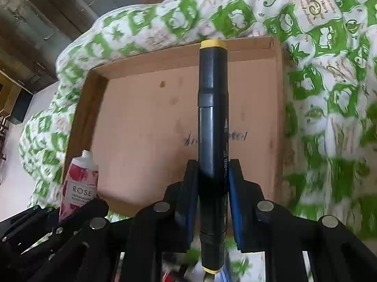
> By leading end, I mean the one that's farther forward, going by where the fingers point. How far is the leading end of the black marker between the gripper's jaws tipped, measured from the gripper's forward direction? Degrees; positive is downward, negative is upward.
-75
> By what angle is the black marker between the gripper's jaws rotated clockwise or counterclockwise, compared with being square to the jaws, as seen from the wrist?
0°
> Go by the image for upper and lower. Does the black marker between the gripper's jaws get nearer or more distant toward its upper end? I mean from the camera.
nearer
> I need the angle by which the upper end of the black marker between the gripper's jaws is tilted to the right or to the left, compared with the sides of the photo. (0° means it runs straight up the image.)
0°
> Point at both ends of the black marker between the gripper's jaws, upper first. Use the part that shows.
(214, 40) and (212, 273)
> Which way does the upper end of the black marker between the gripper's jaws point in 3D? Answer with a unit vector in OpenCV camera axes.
[0.00, -0.99, -0.15]
